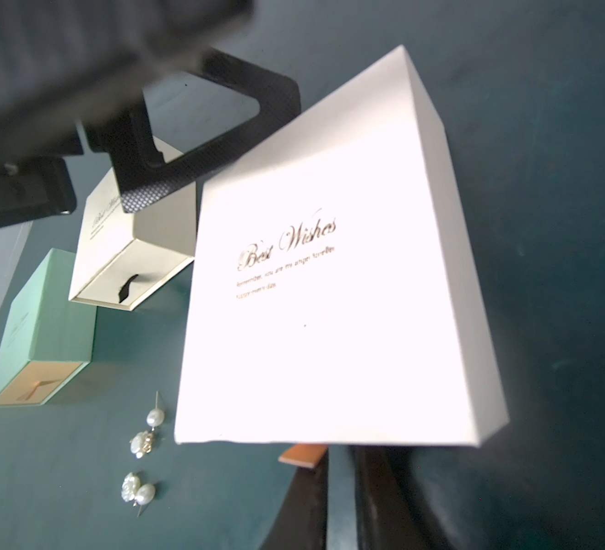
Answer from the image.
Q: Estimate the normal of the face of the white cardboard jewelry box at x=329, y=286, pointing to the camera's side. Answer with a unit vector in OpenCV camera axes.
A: x=-0.64, y=-0.31, z=-0.71
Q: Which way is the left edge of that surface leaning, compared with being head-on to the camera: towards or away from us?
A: away
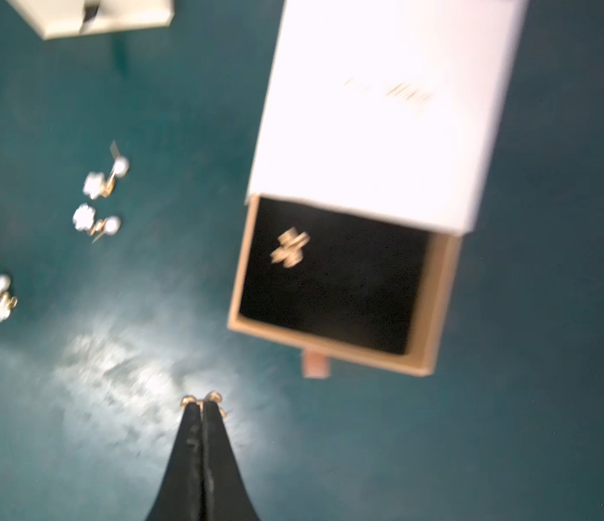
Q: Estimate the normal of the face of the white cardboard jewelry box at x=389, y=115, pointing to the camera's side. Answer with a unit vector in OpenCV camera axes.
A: x=0.25, y=0.01, z=-0.97
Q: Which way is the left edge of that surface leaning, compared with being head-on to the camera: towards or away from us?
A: towards
